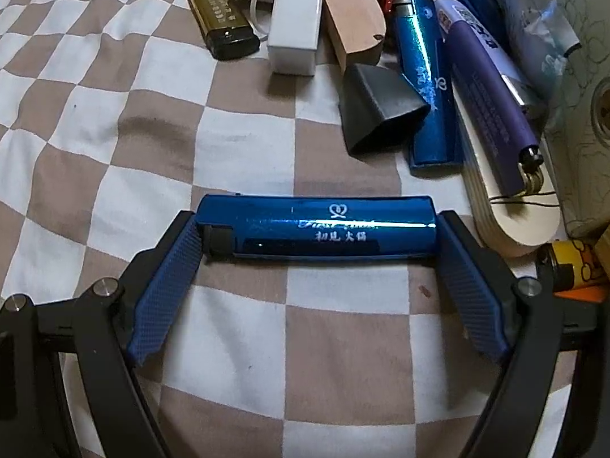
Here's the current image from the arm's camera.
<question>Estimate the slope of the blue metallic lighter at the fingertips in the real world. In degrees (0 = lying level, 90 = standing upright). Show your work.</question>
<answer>Ends: right (436, 230); left (194, 221)
Axis, left to right (right, down, forward): [1.00, 0.04, -0.05]
Up: [0.00, -0.32, -0.95]
Result: 2 deg</answer>
